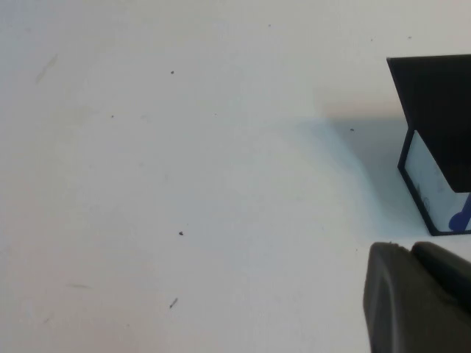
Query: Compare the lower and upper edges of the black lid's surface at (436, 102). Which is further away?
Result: upper
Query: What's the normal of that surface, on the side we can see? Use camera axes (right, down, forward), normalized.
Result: (-0.03, -0.58, -0.82)
